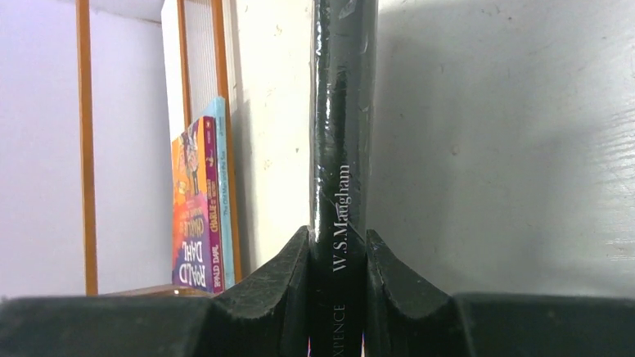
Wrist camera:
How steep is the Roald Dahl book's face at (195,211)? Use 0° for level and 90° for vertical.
5 degrees.
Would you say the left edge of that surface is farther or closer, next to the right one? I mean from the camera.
Farther.
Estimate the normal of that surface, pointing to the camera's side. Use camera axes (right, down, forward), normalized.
x=-0.80, y=-0.02, z=-0.61
